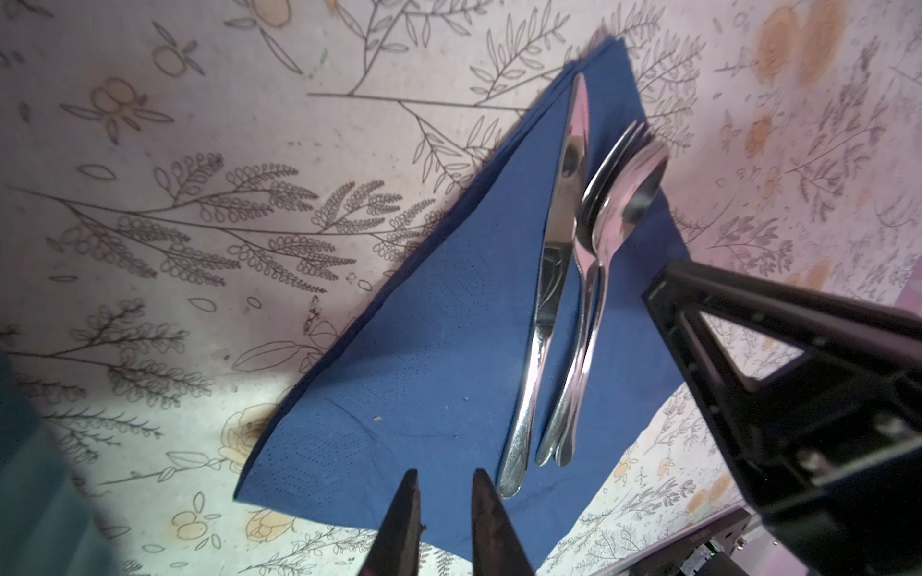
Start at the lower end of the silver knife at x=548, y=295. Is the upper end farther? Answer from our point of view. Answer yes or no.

no

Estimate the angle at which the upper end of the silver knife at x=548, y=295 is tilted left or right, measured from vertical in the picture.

11° right

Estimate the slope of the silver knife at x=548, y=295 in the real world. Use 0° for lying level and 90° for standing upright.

0°

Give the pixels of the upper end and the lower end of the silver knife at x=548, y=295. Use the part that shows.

x=590, y=73 and x=509, y=500

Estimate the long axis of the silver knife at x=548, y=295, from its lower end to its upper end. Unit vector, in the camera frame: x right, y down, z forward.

x=0.11, y=-0.95, z=-0.28

